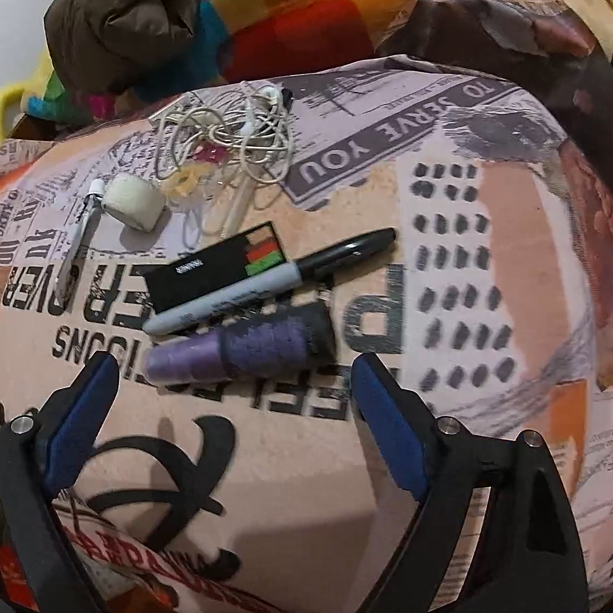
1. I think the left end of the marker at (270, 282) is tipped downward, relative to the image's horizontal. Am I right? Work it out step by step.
Ends: left (142, 329); right (396, 232)
Result: yes
